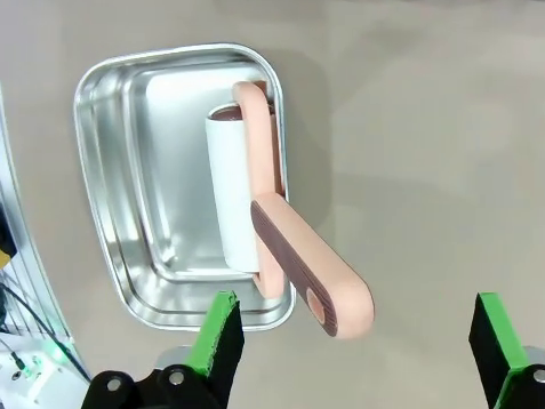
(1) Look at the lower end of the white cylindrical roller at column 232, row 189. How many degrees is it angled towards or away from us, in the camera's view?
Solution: 20 deg away from us
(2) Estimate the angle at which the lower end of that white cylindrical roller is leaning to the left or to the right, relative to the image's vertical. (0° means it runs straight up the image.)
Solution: 7 deg to the right
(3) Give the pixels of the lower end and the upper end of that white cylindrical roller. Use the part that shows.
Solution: column 244, row 274 and column 223, row 105
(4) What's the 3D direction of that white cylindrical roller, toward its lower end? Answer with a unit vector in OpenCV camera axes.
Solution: (0.09, 0.92, 0.37)
